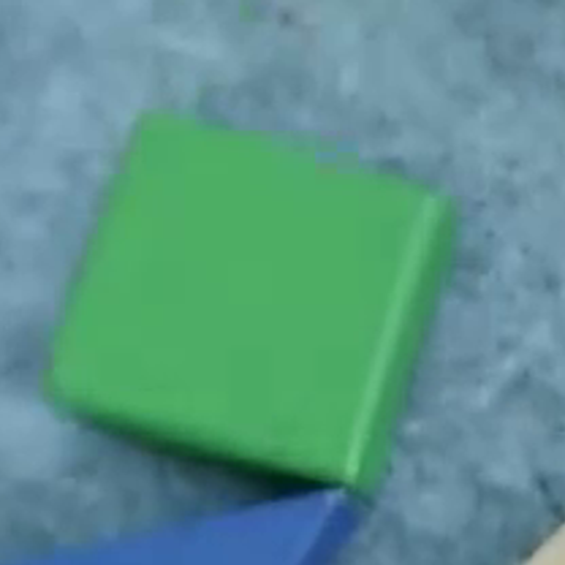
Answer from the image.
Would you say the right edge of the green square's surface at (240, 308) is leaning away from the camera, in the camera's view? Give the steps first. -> Normal (right, down, forward): [-0.30, -0.37, -0.88]
Result: Nope.
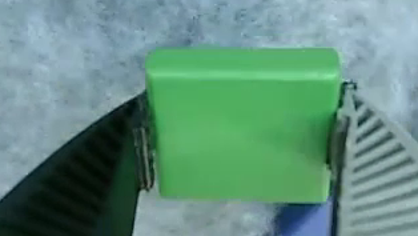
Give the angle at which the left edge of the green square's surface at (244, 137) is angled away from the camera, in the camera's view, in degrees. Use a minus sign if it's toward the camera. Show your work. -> Normal (right, down, forward): [-0.06, 0.63, -0.77]
Result: 1
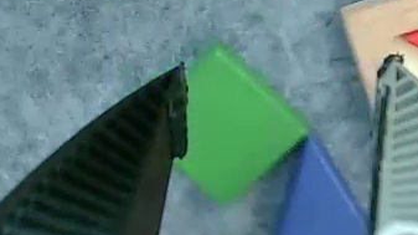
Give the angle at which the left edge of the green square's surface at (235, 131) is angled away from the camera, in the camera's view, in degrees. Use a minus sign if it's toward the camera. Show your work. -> Normal (right, down, forward): [-0.09, 0.39, -0.91]
Result: 3
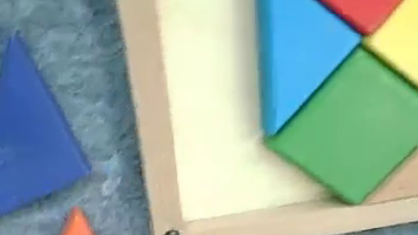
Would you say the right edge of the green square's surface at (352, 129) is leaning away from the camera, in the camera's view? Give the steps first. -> Normal (right, down, forward): [0.26, 0.30, -0.92]
Result: Yep.
